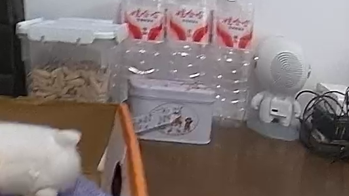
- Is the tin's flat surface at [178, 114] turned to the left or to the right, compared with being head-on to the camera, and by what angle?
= right by 15 deg
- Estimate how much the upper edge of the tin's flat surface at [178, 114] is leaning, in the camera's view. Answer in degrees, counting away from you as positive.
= -14
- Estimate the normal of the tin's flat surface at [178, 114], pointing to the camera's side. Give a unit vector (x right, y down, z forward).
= [0.25, 0.20, -0.95]
